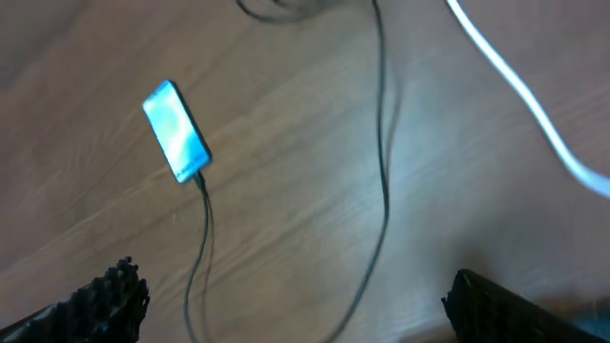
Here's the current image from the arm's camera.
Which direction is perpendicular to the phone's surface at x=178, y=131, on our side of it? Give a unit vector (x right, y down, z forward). [-0.38, 0.00, -0.92]
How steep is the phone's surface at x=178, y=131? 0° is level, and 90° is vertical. 0°
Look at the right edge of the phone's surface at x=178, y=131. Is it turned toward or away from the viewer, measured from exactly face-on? Toward
